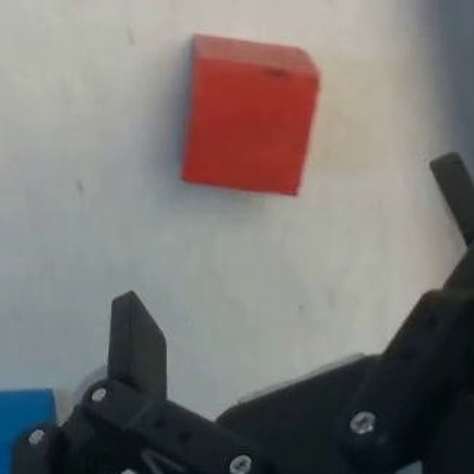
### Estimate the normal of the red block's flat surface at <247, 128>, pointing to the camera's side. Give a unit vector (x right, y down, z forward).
[0.05, 0.36, -0.93]

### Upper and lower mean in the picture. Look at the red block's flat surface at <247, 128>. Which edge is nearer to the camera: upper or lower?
Upper.

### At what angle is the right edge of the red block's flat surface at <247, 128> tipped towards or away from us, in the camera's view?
Away by 4 degrees.

